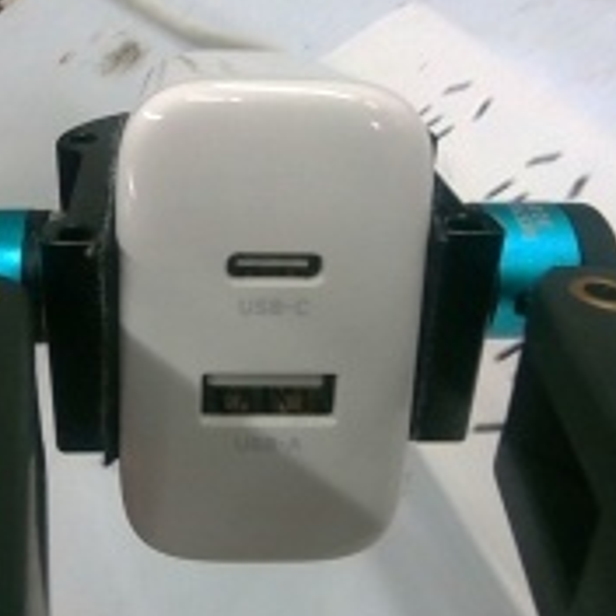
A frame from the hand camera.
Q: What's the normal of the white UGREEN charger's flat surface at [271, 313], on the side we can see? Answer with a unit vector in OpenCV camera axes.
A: x=0.17, y=0.33, z=-0.93
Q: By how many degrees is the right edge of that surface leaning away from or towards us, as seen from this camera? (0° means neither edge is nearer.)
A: Away from us by 8 degrees
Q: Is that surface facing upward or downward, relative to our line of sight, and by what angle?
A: Downward by 20 degrees
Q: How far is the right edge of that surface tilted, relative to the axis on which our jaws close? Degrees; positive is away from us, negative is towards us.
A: 0
